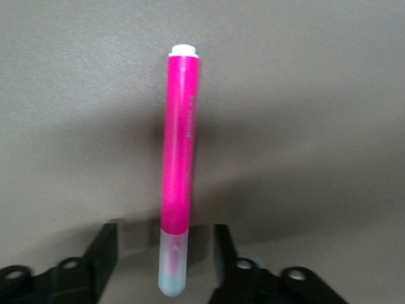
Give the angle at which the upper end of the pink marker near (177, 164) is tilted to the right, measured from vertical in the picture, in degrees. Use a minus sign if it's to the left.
3

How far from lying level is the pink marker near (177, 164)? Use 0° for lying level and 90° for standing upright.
1°.

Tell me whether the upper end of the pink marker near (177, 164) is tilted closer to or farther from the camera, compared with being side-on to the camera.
Closer to the camera.

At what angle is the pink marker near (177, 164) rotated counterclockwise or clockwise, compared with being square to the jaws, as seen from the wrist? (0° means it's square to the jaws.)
Clockwise by 4°.

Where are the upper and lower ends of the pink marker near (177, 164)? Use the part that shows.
(183, 44) and (171, 295)

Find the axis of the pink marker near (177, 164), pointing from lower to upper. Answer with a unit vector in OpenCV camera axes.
[0.06, -0.97, -0.24]

